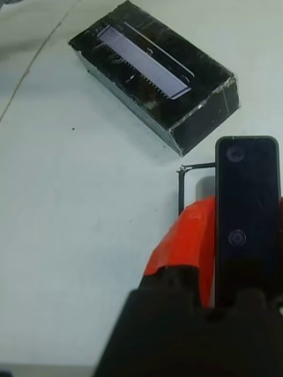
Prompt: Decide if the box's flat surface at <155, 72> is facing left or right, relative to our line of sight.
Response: Left.

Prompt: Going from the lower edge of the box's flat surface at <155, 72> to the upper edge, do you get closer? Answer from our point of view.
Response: No.

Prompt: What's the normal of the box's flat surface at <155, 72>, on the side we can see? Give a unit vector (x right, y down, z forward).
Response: [-0.41, -0.42, -0.81]

